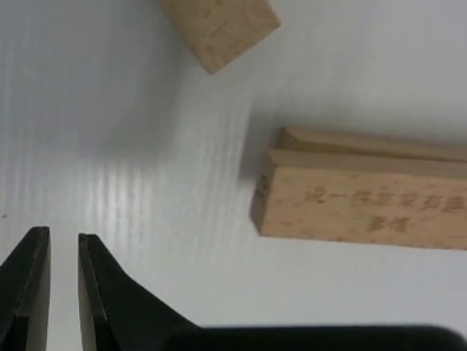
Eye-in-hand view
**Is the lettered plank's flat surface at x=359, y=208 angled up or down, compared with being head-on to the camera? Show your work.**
Normal (right, down, forward): [0.24, 0.36, -0.90]
Result: Down.

